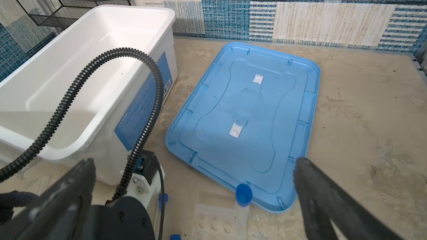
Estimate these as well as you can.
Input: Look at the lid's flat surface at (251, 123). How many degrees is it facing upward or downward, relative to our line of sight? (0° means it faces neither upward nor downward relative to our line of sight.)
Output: 31° up
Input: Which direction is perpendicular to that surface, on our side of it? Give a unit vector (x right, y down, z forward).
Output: x=-0.08, y=-0.53, z=-0.85
